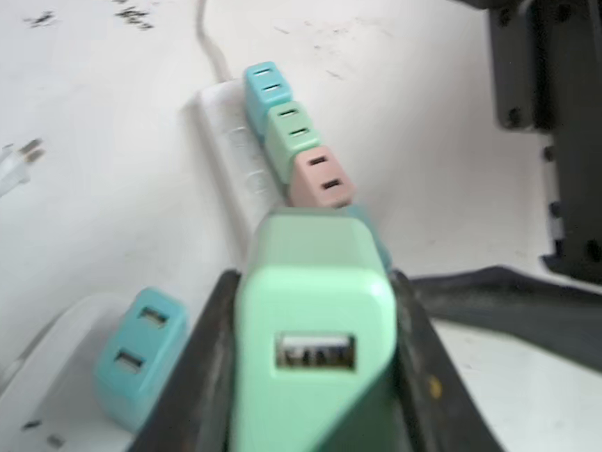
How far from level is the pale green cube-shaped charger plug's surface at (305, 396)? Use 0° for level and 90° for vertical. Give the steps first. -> Normal (right, down, forward): [0.02, 0.34, -0.94]
Up: [0.08, -0.53, -0.84]
Result: 52 deg
